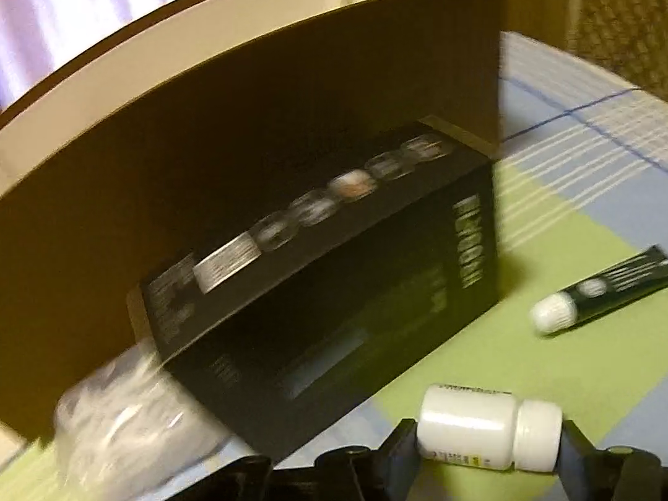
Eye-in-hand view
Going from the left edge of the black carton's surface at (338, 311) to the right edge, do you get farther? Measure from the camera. yes
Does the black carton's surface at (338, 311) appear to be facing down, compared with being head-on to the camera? yes
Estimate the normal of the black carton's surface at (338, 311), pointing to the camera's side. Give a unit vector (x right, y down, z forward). x=0.46, y=0.48, z=-0.75
